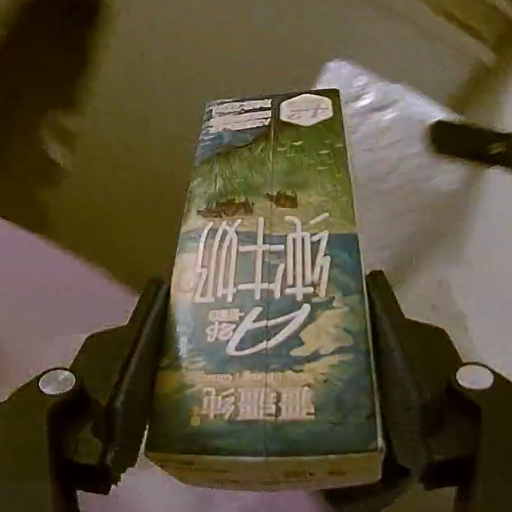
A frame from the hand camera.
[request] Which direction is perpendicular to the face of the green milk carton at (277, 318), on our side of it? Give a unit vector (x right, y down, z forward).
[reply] [-0.13, -0.56, -0.82]
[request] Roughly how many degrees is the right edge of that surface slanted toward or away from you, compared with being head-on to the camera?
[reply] 6 deg toward
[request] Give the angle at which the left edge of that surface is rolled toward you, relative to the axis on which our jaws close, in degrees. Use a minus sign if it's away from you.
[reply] -7
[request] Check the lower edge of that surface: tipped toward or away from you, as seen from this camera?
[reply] Toward
